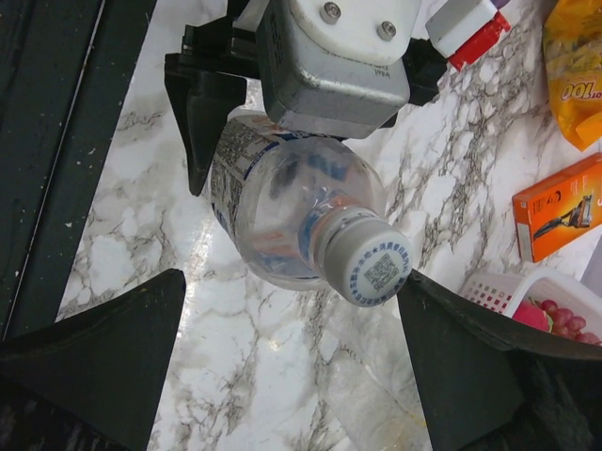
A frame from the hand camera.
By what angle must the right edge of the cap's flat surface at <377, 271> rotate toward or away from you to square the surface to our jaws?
turn it toward me by 24°
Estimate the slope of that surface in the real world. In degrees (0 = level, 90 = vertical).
12°
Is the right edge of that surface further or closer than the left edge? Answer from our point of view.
further
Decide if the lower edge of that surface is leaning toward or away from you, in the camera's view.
away
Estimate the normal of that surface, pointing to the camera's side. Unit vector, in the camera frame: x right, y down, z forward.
x=0.41, y=0.39, z=-0.83
